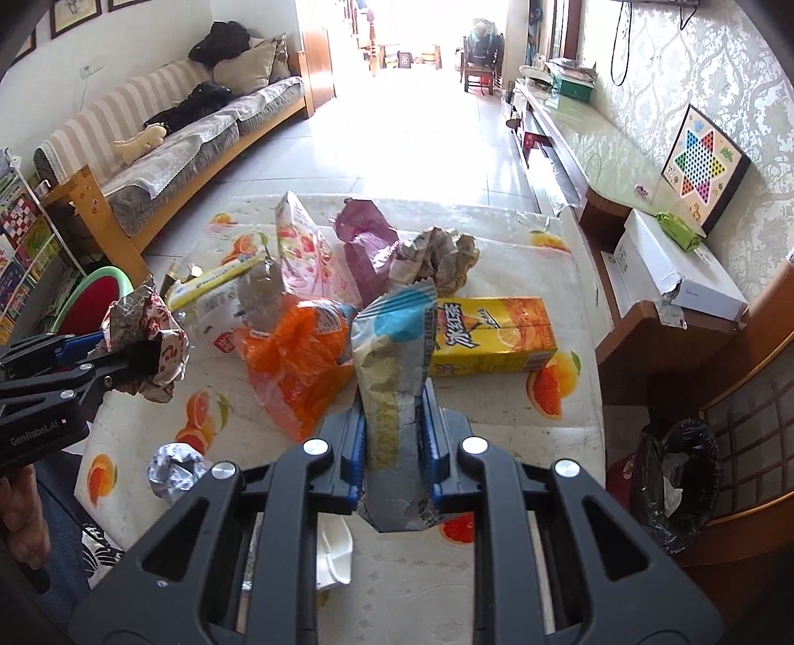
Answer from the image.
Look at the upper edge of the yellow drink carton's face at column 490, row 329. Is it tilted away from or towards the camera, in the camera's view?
away

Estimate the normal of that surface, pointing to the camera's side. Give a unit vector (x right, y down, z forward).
(-0.01, -0.55, -0.83)

